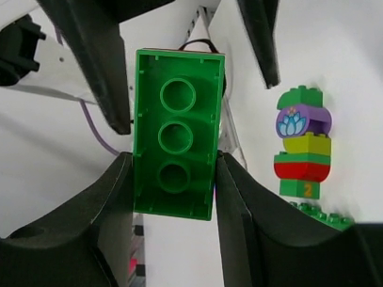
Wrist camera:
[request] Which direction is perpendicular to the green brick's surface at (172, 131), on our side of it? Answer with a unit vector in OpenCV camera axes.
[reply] (-0.09, 0.28, -0.95)
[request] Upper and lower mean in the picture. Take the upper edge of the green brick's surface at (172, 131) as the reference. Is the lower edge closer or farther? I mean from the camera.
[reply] farther
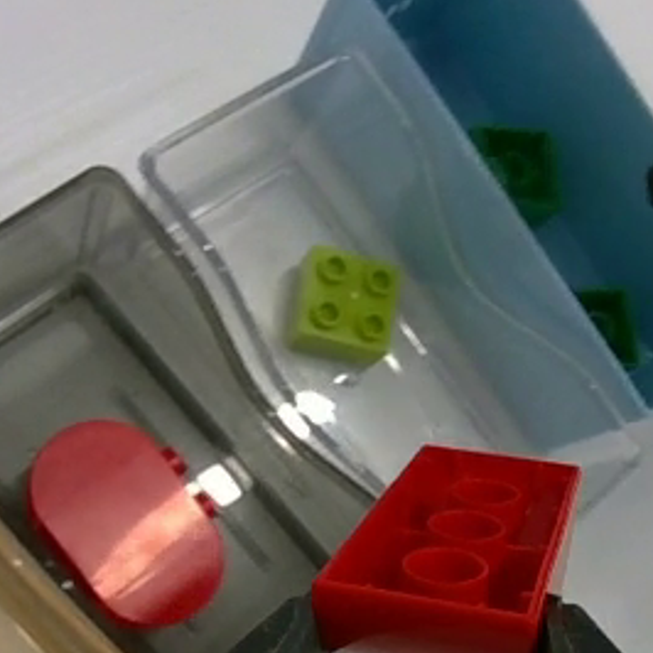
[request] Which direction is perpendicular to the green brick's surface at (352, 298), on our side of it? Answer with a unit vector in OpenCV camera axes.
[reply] (0.26, -0.23, -0.94)
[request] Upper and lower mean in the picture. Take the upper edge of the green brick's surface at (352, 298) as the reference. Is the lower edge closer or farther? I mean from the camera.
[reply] closer
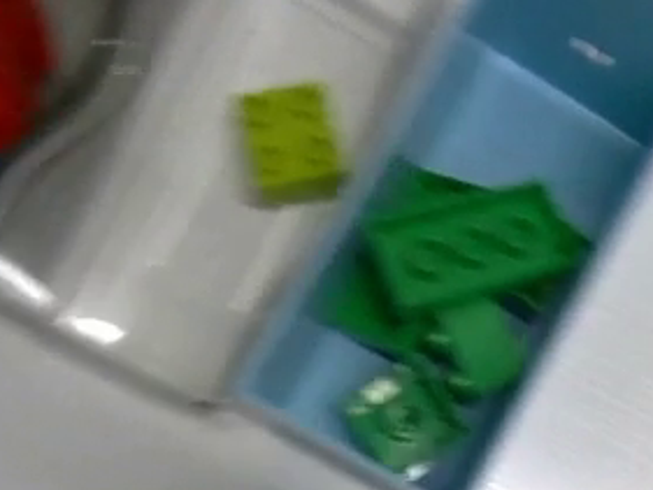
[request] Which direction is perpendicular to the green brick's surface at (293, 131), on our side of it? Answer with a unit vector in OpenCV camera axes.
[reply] (-0.12, -0.25, -0.96)
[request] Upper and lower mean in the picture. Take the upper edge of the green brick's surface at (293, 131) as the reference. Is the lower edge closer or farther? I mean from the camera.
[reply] closer
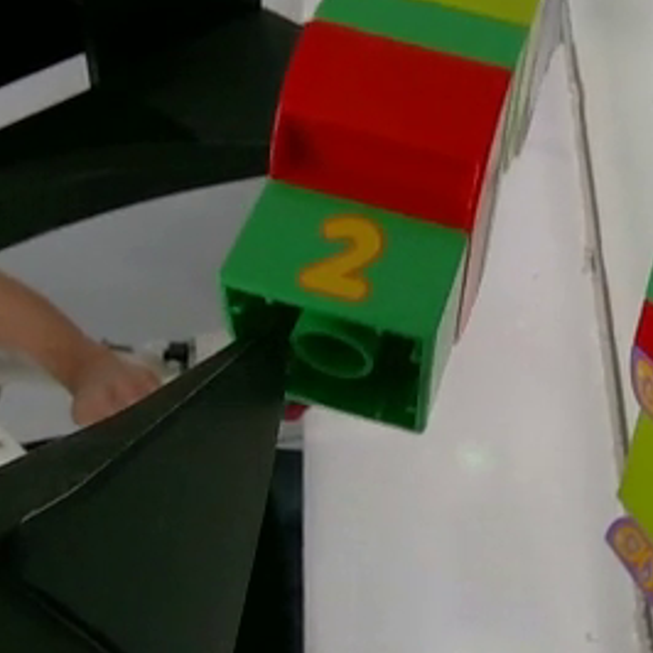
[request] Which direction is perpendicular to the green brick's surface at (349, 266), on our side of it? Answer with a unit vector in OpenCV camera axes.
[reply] (-0.06, -0.52, -0.85)
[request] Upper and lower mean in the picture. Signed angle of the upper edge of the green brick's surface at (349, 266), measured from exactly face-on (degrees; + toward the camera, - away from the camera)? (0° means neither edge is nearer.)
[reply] -35
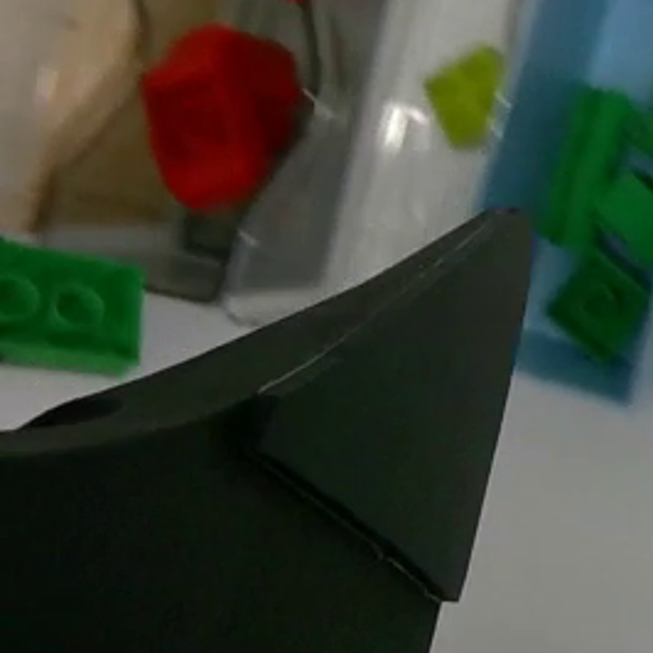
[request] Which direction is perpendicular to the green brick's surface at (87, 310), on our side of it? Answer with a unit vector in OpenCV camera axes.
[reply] (0.49, -0.16, -0.85)
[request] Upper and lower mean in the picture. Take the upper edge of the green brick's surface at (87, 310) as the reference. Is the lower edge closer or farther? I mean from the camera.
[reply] closer
